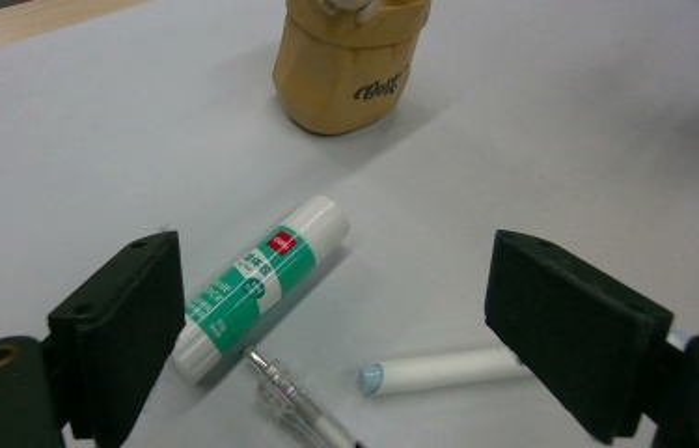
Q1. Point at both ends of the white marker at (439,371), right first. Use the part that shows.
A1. (526,360) and (360,382)

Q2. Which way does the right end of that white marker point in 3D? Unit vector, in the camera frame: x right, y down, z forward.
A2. (0.96, -0.05, 0.28)

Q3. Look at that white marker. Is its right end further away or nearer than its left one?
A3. Further away.

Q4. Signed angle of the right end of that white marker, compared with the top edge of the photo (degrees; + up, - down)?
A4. 7

